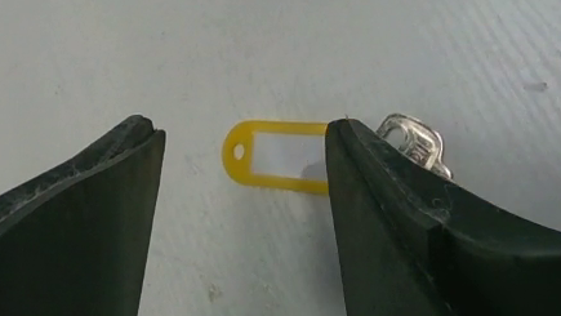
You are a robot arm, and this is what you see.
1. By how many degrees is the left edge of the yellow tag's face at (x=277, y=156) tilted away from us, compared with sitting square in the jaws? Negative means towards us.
31
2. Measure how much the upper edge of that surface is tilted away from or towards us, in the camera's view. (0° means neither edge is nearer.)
2 deg away
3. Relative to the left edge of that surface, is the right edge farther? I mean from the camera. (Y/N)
N
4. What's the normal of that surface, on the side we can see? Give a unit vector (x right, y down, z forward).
x=-0.46, y=-0.03, z=-0.89
